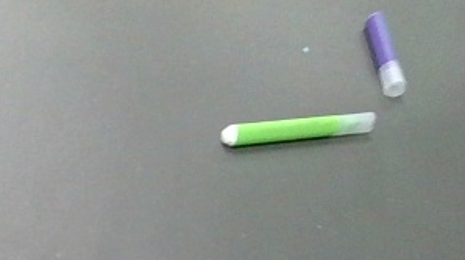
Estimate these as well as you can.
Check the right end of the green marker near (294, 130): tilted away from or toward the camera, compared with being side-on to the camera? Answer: Away
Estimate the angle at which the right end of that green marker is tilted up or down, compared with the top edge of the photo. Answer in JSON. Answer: {"direction": "up", "degrees": 6}
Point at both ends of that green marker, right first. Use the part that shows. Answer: (374, 121) and (222, 137)
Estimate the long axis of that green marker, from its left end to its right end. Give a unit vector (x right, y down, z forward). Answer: x=0.83, y=-0.02, z=0.56
